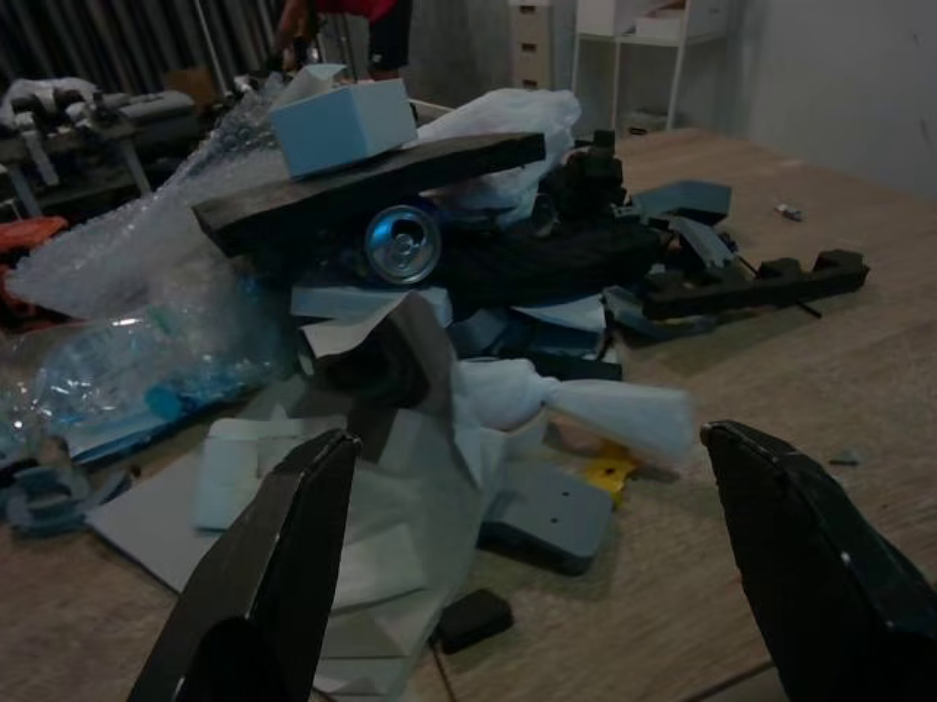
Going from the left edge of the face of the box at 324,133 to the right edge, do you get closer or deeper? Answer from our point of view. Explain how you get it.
Normal (right, down, forward): (-0.24, 0.42, -0.88)
Result: closer

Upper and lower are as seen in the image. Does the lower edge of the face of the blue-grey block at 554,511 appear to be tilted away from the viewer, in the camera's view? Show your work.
Normal (right, down, forward): (0.06, -0.78, -0.62)
Result: nope

